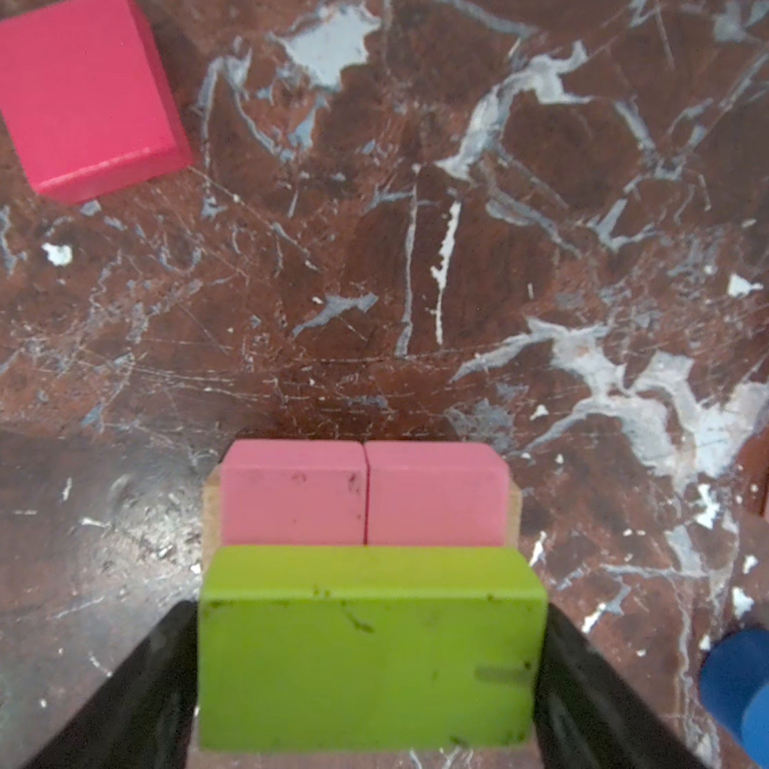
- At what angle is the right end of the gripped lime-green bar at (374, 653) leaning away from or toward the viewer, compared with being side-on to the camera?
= away by 7°
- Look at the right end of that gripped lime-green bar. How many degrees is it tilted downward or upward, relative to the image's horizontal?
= up by 1°
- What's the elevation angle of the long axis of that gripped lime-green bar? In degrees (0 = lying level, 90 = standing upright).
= 0°
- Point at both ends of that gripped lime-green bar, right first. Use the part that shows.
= (557, 650) and (193, 655)
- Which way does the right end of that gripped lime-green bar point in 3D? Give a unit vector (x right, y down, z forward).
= [0.99, 0.03, 0.13]
